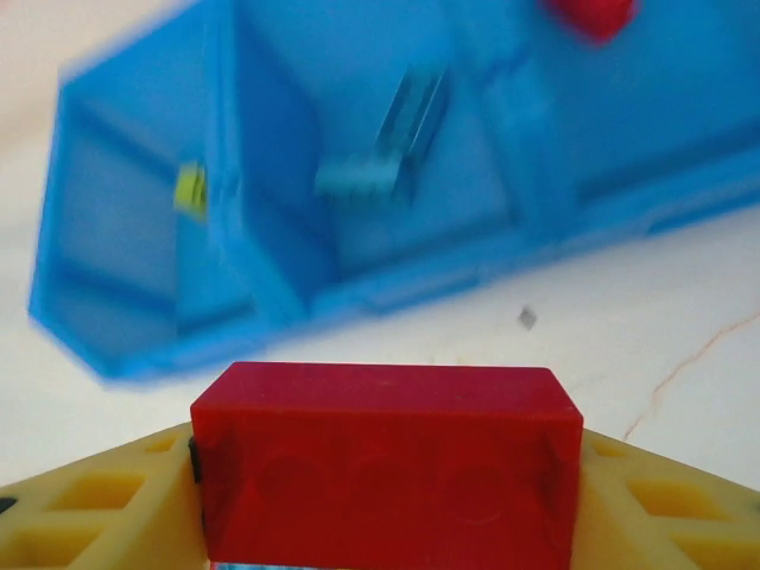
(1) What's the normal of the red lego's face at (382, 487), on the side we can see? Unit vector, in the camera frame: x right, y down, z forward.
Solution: [-0.06, 0.21, -0.98]
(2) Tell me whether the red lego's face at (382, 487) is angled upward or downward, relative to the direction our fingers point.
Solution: Up.
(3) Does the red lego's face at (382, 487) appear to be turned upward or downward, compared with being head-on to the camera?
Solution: Down.
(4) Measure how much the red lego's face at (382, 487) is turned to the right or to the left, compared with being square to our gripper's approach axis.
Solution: Left by 3°.
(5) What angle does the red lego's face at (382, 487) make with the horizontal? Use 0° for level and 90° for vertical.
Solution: 35°.
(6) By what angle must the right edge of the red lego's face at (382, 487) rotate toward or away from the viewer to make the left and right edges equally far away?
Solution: Turn it away from the viewer by 4°.
